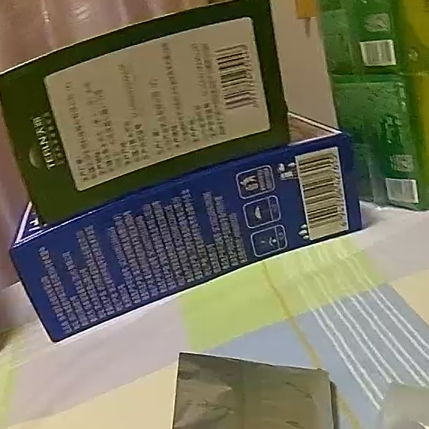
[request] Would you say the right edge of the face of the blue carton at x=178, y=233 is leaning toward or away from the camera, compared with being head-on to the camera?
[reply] Away from the camera
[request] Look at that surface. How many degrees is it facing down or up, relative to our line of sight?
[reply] Down by 17 degrees
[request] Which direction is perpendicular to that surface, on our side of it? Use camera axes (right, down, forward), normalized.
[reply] x=0.22, y=0.26, z=-0.94
